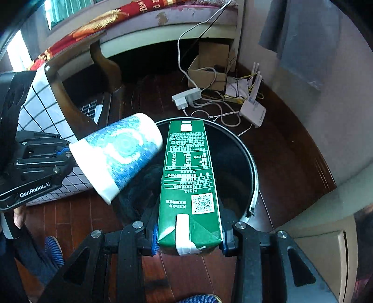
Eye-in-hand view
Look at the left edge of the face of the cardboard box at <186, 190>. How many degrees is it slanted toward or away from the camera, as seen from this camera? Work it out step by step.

Normal (right, down, forward): x=-0.05, y=-0.73, z=-0.68
Result: 3 degrees away from the camera

